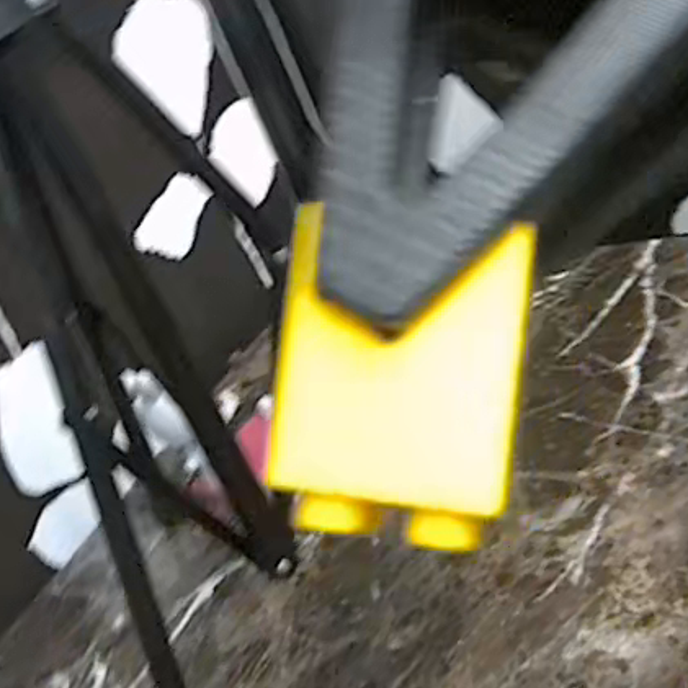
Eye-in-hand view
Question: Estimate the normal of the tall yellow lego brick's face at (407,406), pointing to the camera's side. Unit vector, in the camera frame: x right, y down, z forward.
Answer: (-0.16, -0.07, -0.98)

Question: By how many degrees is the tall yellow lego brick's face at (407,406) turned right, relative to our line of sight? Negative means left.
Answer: -6

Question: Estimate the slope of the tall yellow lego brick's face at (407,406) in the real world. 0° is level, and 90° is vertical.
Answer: 57 degrees

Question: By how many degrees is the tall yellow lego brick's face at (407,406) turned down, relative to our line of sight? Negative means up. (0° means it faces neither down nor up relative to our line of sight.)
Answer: -1

